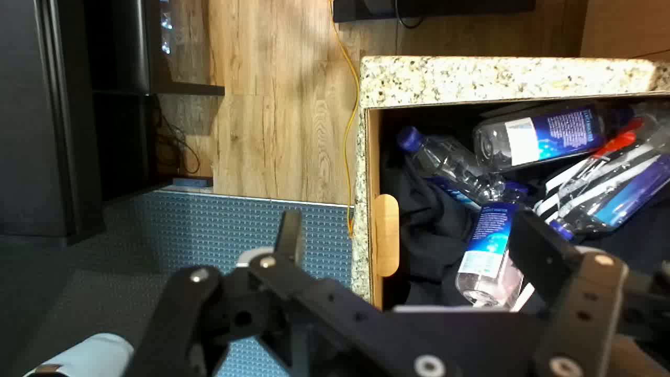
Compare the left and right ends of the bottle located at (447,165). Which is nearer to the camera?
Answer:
Left.
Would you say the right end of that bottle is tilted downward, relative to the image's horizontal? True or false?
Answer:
True.
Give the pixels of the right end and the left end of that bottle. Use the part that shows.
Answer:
(498,199) and (399,132)
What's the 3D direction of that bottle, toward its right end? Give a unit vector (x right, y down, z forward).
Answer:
x=0.82, y=0.47, z=0.32
